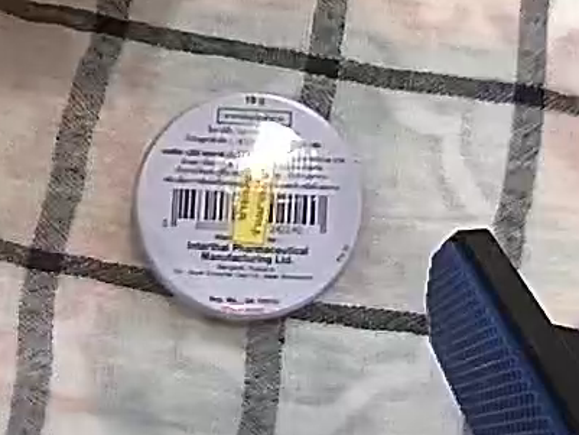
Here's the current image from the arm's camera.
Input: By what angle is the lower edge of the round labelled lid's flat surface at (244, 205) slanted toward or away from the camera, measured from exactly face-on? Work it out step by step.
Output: Normal (right, down, forward): x=0.09, y=-0.08, z=-0.99
Result: 5° toward the camera
